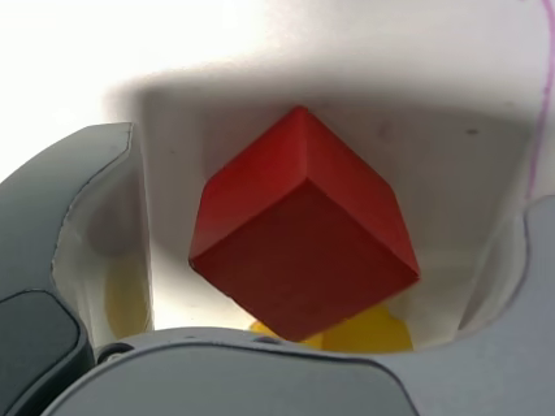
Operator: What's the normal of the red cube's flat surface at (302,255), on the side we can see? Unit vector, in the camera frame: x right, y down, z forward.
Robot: [0.09, 0.52, -0.85]
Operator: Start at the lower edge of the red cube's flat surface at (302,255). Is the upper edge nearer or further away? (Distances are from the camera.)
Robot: nearer
